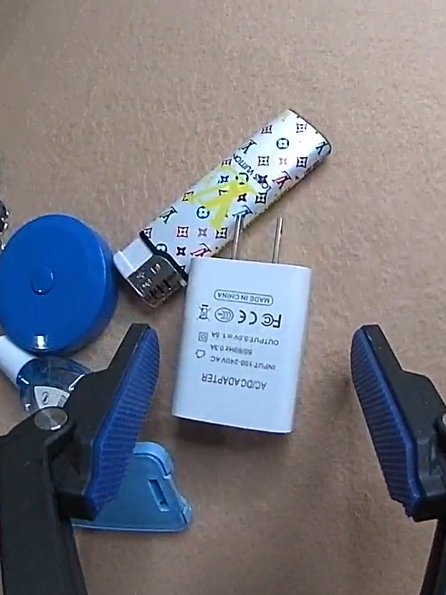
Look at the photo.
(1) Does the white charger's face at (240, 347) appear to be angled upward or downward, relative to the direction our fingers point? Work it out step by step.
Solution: Normal (right, down, forward): (-0.19, -0.14, -0.97)
Fingers: (0.06, -0.42, 0.91)
Result: Up
